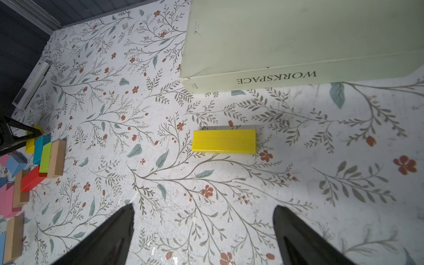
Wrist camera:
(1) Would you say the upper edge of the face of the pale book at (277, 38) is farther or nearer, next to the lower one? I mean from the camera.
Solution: farther
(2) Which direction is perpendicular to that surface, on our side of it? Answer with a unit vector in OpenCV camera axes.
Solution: [-0.30, -0.25, -0.92]
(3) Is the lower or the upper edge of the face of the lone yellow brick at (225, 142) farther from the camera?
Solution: upper
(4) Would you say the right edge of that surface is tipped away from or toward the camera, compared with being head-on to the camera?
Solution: toward
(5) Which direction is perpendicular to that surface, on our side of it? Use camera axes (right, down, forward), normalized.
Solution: [-0.30, -0.28, -0.91]
